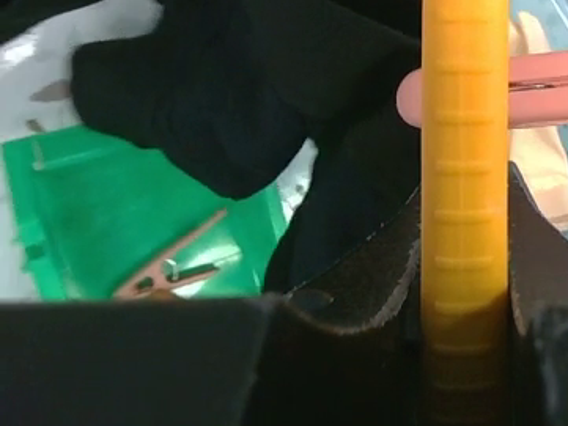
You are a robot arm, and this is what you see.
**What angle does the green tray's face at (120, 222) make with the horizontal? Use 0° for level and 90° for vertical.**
2°

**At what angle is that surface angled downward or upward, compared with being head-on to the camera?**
downward by 4°

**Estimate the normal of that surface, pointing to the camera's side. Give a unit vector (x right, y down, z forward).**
[0.25, 0.07, -0.97]

